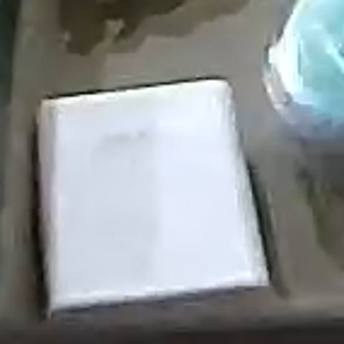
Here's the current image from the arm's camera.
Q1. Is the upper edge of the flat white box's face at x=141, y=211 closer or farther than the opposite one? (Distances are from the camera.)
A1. farther

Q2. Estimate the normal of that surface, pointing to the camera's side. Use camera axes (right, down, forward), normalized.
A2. (-0.07, -0.58, -0.81)

